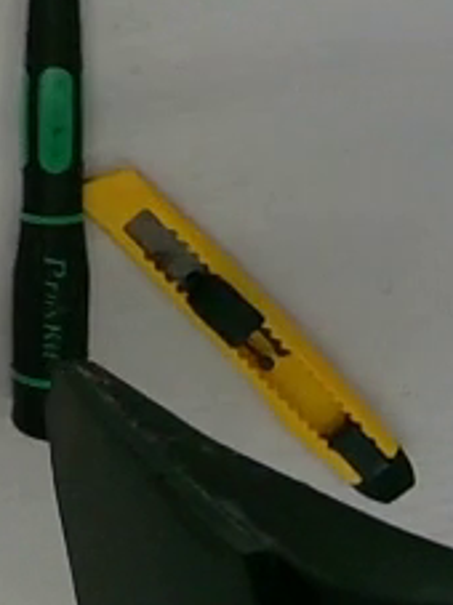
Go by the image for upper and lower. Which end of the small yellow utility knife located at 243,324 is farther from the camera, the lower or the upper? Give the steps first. Ends: upper 97,174; lower 404,491
Axis, lower to upper (right, down, forward): x=-0.61, y=-0.67, z=-0.43
Result: The lower end.
